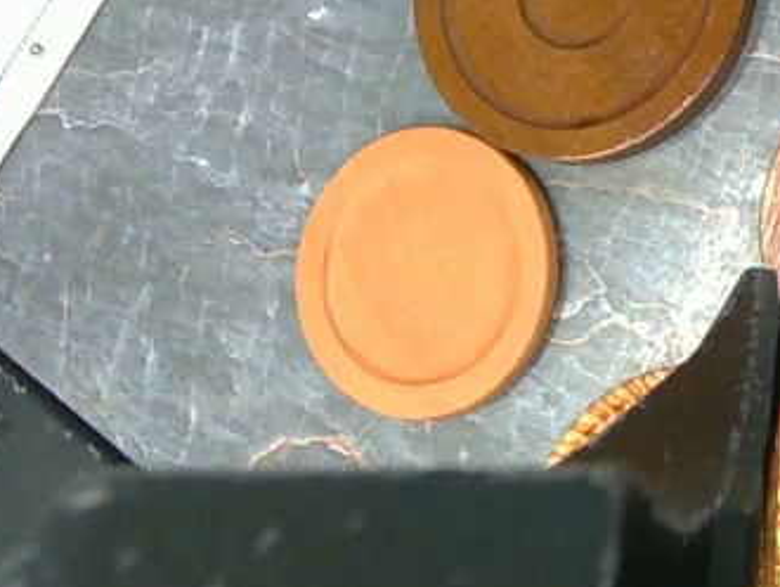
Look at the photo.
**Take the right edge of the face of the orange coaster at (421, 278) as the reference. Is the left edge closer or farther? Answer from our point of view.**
farther

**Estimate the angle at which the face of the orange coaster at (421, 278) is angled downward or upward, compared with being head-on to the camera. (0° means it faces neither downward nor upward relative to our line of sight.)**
1 deg up

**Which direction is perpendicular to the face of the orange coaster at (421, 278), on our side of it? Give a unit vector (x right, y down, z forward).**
(-0.58, -0.01, -0.82)

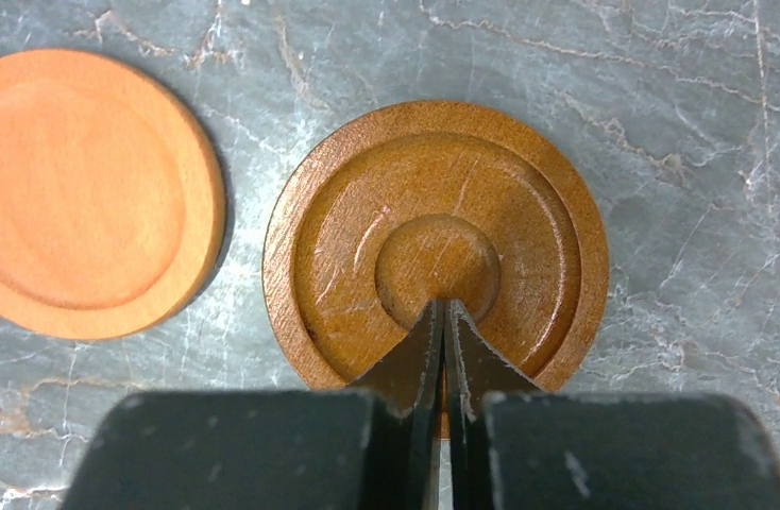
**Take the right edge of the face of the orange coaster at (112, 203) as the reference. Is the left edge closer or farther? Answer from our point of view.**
farther

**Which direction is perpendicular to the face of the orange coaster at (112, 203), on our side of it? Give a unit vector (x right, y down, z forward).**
(-0.11, 0.14, -0.98)

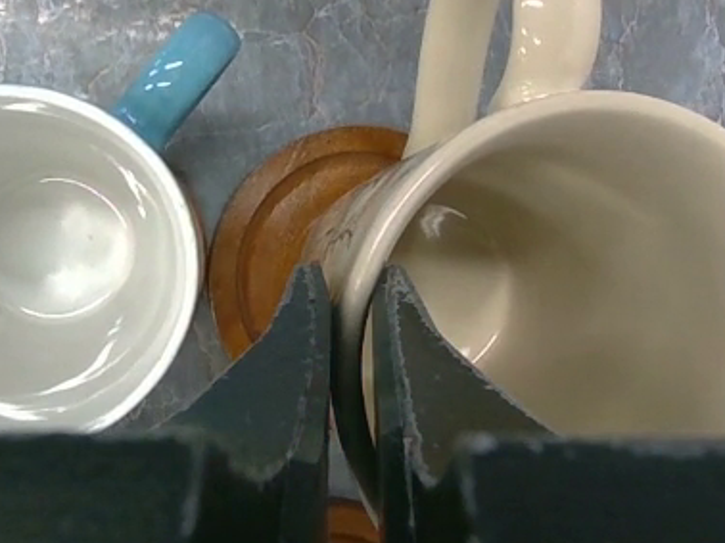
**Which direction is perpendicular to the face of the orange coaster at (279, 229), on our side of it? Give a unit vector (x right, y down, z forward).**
(0.22, 0.10, -0.97)

